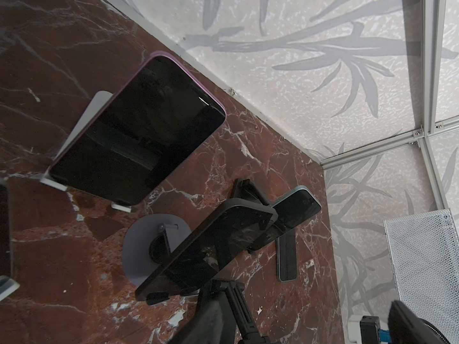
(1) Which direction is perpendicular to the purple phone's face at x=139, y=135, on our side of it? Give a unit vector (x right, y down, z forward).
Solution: [0.16, 0.63, -0.76]
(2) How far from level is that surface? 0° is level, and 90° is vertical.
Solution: 63 deg
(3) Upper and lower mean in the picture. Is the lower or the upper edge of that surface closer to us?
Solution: Upper
